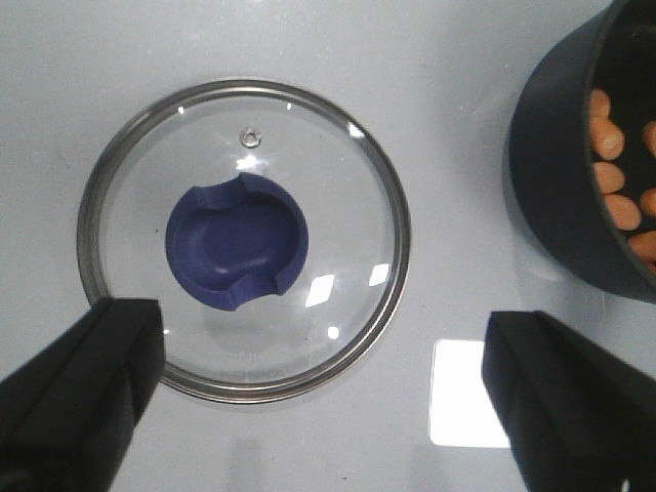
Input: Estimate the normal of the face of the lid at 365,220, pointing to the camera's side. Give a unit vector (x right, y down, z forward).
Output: x=0.07, y=0.03, z=-1.00
